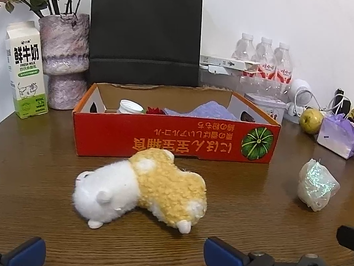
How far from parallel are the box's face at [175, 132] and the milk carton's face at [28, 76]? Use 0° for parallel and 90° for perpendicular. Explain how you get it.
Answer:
Normal (right, down, forward): (0.15, 0.41, -0.90)
Other normal: (0.70, 0.32, -0.64)
Result: 36°
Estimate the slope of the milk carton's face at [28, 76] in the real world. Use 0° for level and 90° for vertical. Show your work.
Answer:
Normal (right, down, forward): (0.70, 0.32, -0.64)
Up: (0.10, -0.92, -0.37)
Result: 89°
